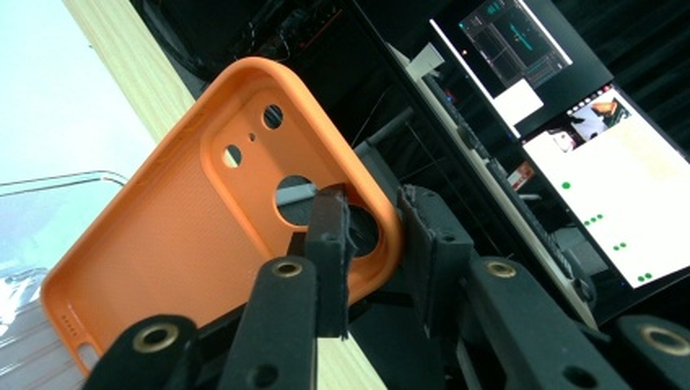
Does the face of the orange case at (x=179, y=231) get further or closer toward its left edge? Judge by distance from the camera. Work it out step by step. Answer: Normal (right, down, forward): (-0.30, 0.18, -0.94)
Result: Further.
